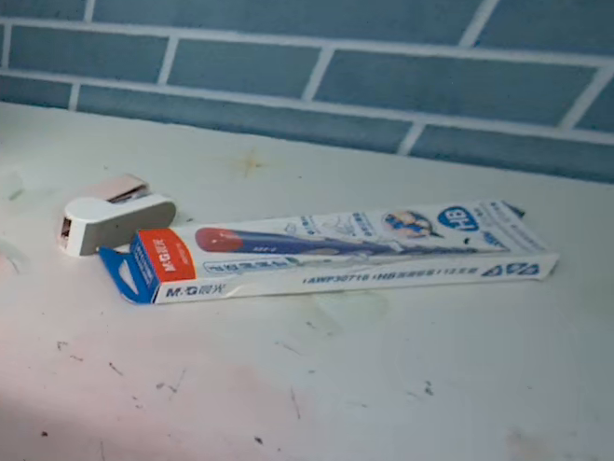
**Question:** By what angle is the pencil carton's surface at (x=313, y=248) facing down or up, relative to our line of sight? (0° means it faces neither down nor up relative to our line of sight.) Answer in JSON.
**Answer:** {"direction": "up", "degrees": 51}

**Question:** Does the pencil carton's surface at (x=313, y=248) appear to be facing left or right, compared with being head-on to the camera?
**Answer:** Right

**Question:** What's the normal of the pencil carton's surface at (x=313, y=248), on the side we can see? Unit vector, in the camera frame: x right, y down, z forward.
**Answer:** [0.31, -0.75, -0.58]

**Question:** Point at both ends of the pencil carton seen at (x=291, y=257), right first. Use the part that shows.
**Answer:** (x=558, y=233) and (x=101, y=274)

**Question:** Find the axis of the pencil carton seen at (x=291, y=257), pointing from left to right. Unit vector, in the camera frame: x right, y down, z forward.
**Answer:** [0.86, -0.04, 0.50]

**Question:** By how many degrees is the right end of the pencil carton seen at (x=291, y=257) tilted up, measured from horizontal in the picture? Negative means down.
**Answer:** 5

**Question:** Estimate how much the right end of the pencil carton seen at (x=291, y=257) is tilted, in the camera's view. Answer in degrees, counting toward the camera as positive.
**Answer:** -31

